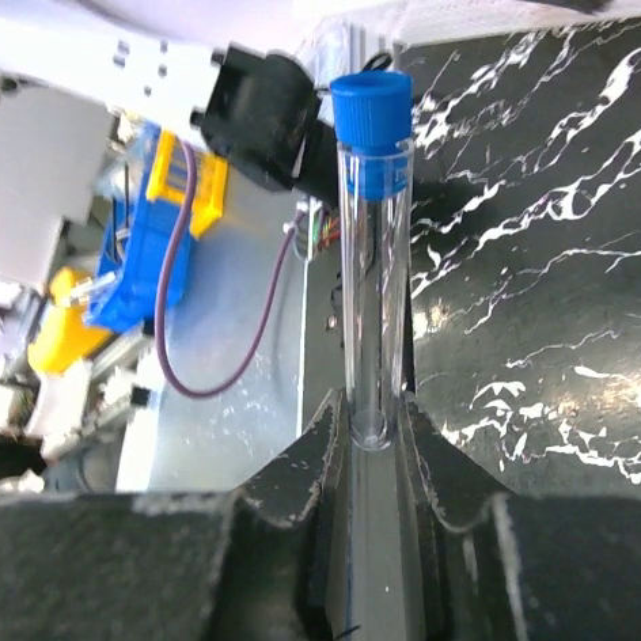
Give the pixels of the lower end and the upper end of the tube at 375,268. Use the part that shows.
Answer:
377,450 and 373,72
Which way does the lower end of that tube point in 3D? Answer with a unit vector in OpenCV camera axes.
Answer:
[0.07, 0.78, 0.62]
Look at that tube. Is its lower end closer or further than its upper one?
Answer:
further
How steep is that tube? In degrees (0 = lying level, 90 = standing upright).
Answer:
38 degrees
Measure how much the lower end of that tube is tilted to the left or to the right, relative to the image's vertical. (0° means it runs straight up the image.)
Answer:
right by 1 degree
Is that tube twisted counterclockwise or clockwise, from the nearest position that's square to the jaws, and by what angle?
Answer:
0 degrees
